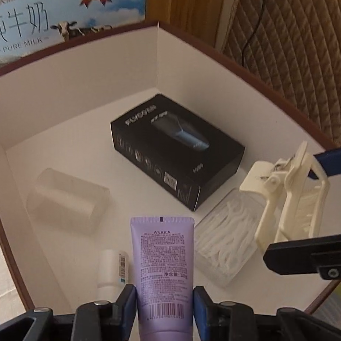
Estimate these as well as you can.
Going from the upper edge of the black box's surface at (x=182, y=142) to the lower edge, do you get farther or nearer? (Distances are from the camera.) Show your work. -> Normal (right, down, forward): x=0.06, y=-0.61, z=-0.79
Result: nearer
